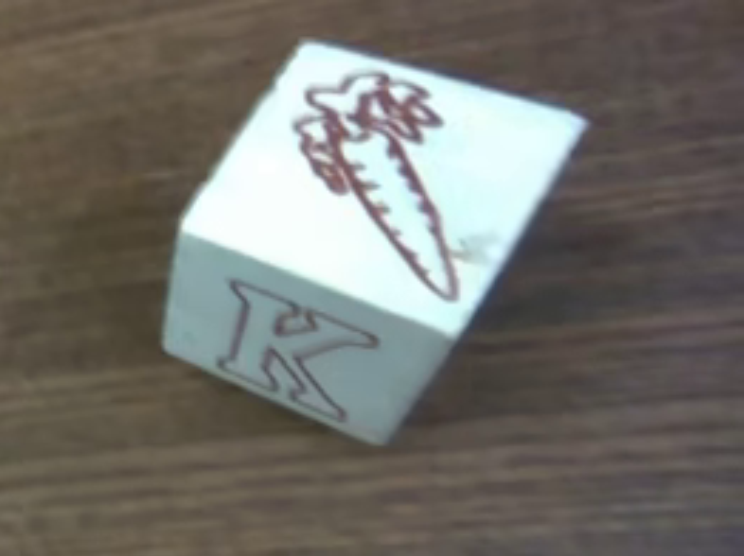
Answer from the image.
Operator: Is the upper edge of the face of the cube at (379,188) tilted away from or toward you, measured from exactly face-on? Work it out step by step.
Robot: Normal (right, down, forward): (0.19, -0.53, -0.82)
Result: Away from me
